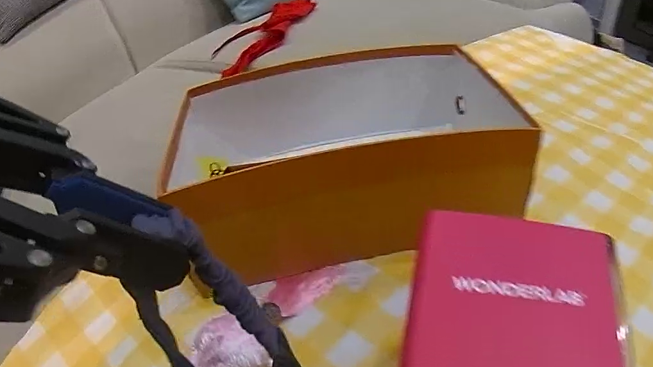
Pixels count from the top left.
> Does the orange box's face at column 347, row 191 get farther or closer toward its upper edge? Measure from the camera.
closer
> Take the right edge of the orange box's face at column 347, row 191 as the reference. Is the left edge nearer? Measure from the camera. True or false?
true
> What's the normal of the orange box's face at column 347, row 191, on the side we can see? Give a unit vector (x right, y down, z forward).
(0.14, 0.55, -0.83)
